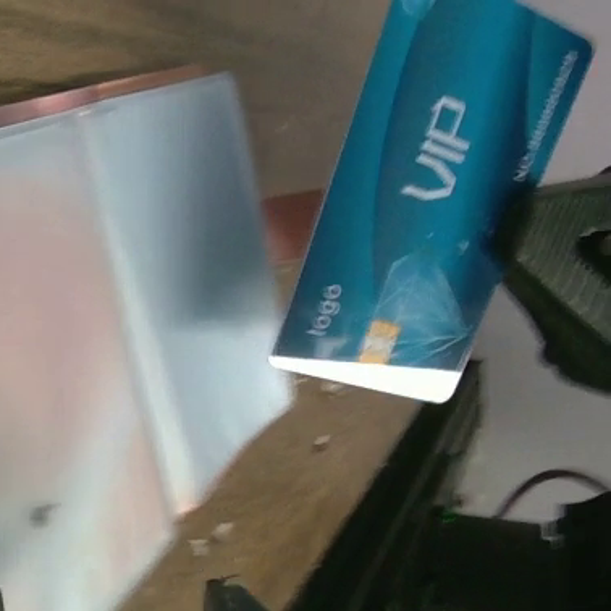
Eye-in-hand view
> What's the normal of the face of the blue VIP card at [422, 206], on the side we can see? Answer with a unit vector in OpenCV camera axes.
[0.47, 0.17, -0.87]
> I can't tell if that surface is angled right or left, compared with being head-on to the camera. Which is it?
Right
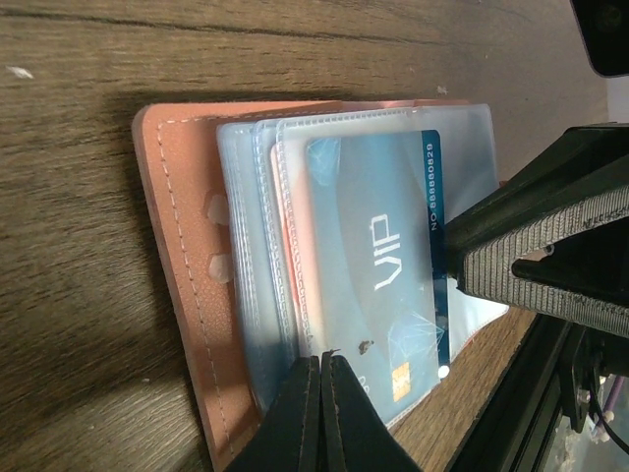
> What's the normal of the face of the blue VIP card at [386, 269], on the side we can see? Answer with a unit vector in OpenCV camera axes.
[0.64, 0.08, -0.77]
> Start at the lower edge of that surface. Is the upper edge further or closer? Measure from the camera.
Closer
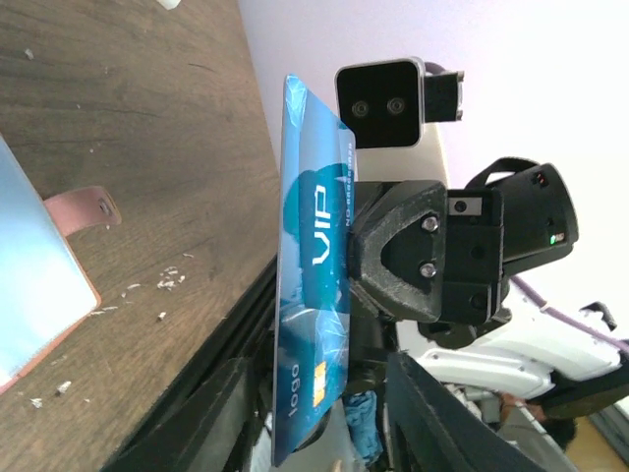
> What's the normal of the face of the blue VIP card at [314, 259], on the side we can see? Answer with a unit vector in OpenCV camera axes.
[0.91, 0.02, -0.42]
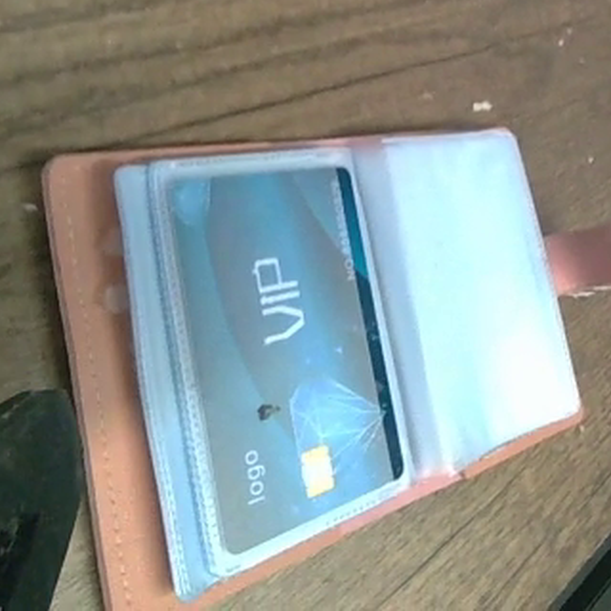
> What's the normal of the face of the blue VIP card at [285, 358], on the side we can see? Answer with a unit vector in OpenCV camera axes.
[0.52, -0.06, -0.85]
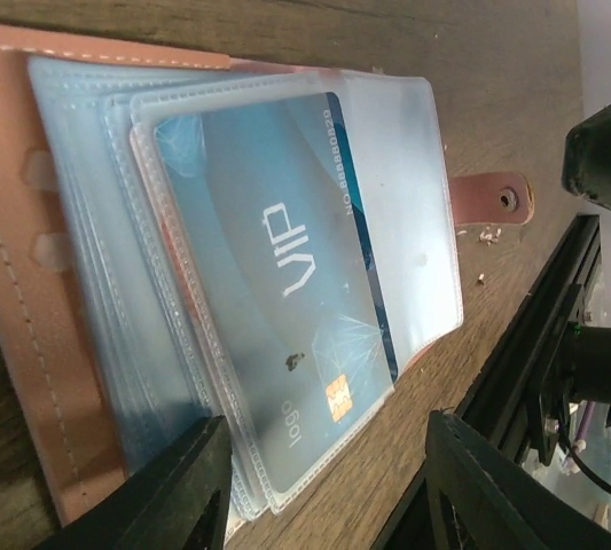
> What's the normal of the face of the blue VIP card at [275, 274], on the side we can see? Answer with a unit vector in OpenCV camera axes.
[0.73, 0.01, -0.69]
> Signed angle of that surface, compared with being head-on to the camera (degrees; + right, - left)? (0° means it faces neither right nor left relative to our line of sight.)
43
